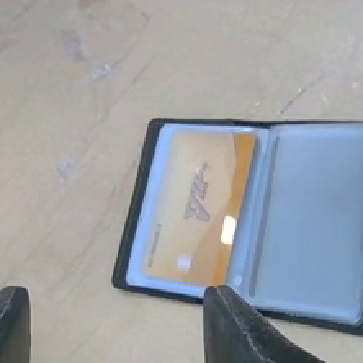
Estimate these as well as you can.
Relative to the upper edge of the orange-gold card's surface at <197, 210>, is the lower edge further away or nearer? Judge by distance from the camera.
Nearer
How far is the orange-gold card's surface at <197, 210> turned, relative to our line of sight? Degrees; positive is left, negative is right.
30
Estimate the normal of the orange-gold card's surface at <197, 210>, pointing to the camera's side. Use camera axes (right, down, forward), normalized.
[-0.51, -0.29, -0.81]
